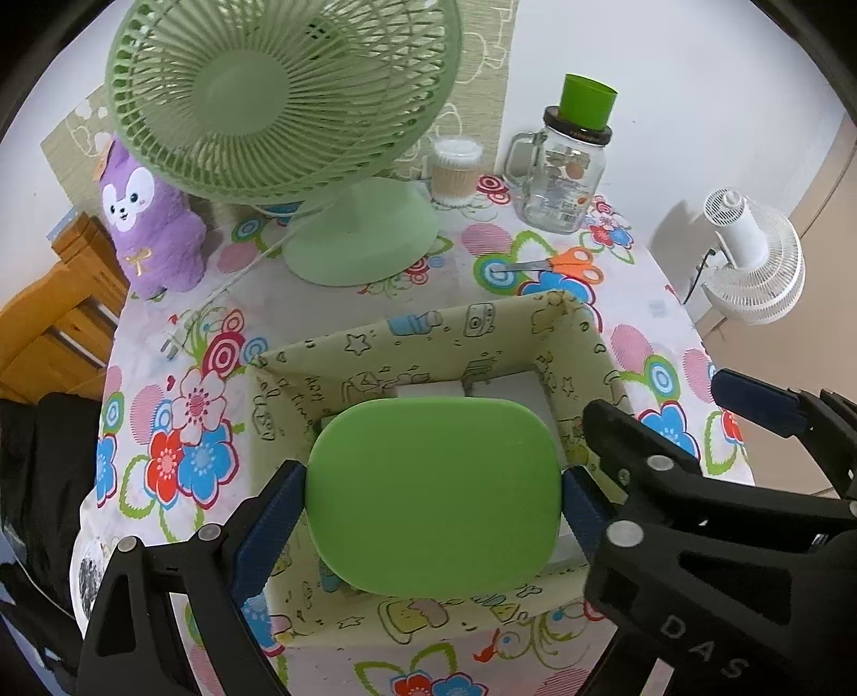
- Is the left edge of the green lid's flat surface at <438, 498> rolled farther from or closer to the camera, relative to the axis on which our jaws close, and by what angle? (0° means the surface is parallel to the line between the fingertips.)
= farther by 1 deg
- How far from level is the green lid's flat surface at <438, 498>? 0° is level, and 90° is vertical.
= 11 deg
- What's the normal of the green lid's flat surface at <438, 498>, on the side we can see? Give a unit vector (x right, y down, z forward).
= [-0.02, -0.31, -0.95]
